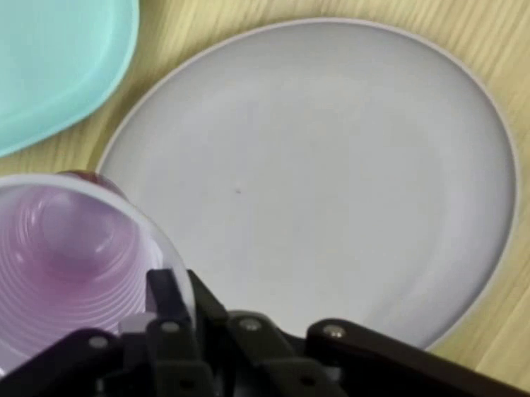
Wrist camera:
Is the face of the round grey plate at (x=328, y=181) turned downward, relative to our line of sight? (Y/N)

Y

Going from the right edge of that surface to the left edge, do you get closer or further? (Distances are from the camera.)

Closer.

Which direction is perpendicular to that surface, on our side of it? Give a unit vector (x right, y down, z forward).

(0.20, 0.31, -0.93)

